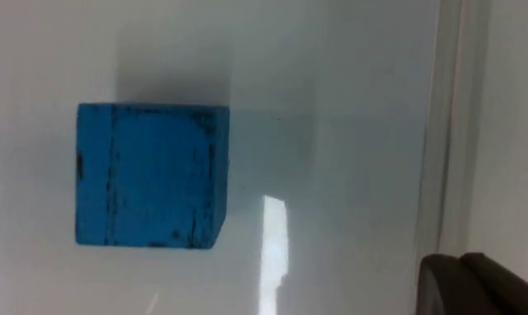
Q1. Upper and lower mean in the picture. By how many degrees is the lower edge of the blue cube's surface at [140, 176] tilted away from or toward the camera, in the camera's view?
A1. Away by 6 deg.

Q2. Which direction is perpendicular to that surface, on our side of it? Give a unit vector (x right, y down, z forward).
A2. (-0.03, 0.07, -1.00)

